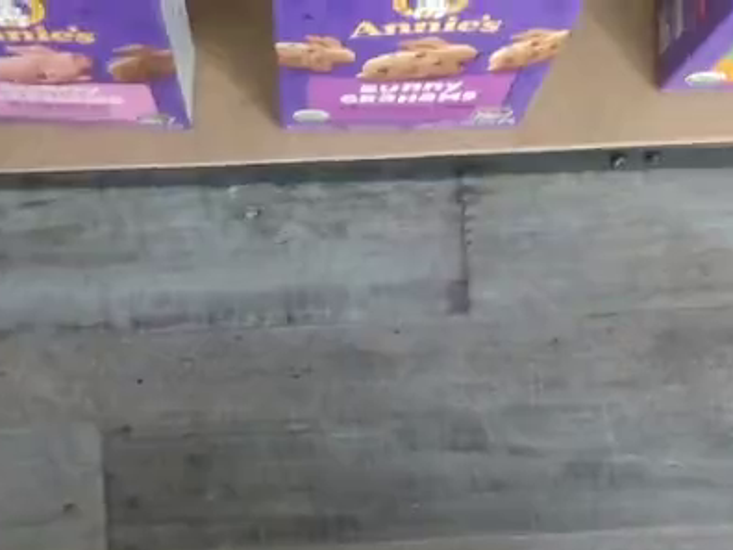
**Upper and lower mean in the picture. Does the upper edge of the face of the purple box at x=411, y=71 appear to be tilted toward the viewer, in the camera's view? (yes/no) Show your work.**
Normal (right, down, forward): (0.02, 0.98, -0.20)
Result: Yes

